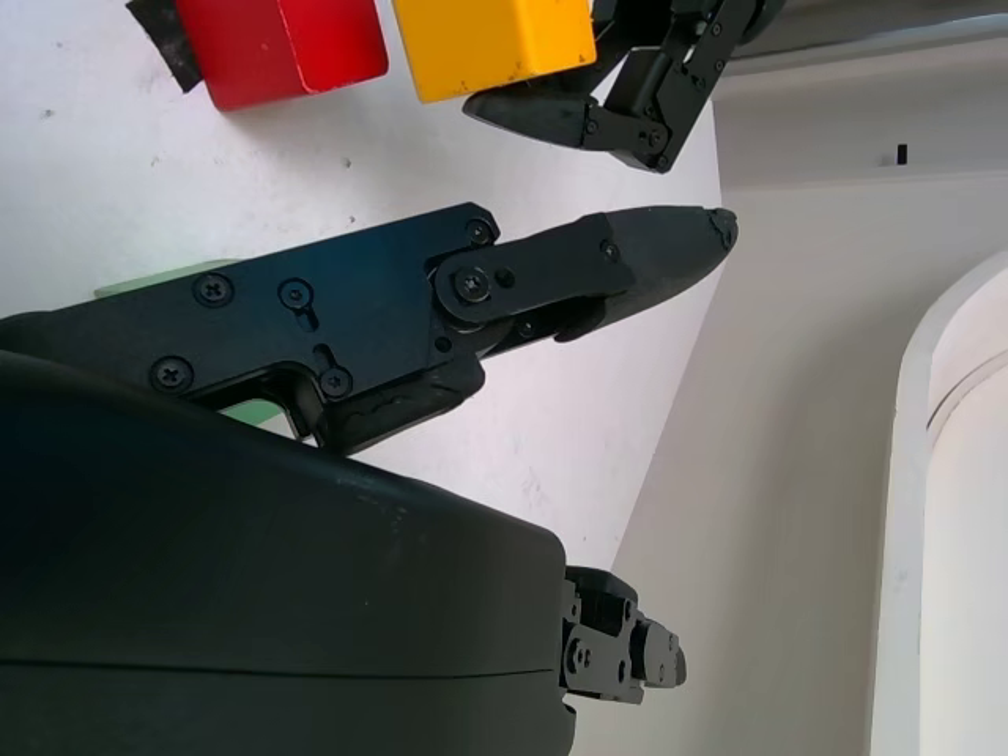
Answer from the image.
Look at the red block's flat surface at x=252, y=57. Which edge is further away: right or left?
left
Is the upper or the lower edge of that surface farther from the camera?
lower
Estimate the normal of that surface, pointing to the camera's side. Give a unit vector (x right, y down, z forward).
x=-0.45, y=0.53, z=-0.72
